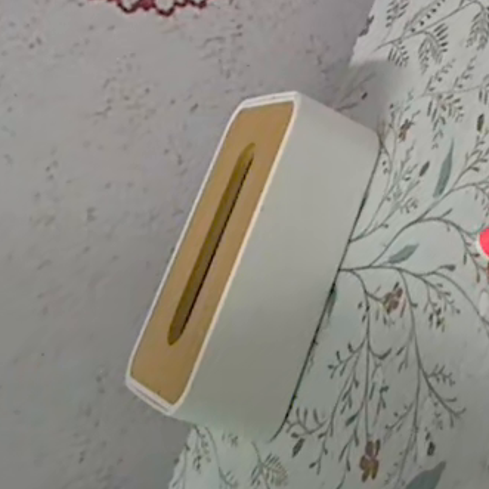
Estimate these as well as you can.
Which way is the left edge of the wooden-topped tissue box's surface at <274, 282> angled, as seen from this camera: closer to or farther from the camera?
closer
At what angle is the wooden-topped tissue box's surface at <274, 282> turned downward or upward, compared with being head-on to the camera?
6 degrees down
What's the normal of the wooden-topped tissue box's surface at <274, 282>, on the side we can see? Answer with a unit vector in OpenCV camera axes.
(0.32, 0.07, -0.94)
